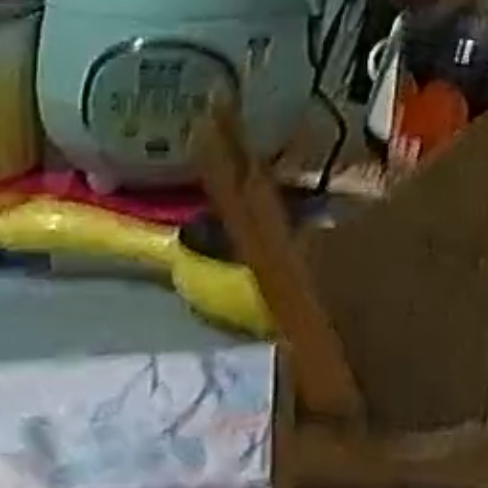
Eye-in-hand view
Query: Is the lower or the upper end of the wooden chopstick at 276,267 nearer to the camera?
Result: Upper.
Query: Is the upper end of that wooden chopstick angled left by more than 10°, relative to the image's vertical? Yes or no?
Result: Yes.
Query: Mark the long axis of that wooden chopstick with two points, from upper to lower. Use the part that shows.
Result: 204,109 and 348,425
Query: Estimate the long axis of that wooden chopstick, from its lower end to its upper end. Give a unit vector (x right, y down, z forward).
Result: (-0.34, -0.71, -0.61)
